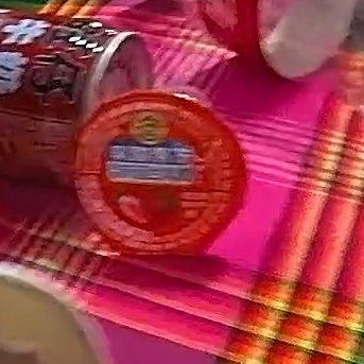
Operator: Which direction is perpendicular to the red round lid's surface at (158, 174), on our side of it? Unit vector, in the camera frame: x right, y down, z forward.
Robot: [-0.11, 0.32, -0.94]
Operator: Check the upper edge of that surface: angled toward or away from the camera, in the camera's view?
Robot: Toward the camera
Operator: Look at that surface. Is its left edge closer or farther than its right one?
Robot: Farther
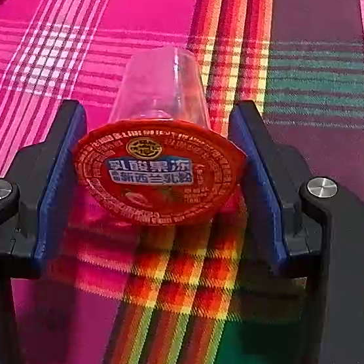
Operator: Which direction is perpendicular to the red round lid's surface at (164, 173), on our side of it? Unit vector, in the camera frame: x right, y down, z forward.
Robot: [-0.04, 0.70, -0.72]
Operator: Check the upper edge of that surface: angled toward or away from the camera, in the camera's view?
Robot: Toward the camera
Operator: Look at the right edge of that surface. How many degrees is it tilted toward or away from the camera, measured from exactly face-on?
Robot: 6° toward the camera
